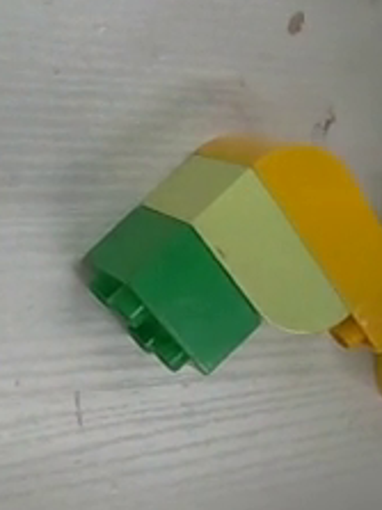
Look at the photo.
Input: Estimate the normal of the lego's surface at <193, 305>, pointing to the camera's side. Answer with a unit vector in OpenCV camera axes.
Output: (0.37, 0.14, -0.92)
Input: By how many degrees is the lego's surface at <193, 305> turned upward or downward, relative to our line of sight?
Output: down by 12 degrees
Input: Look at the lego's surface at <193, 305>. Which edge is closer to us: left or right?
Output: left
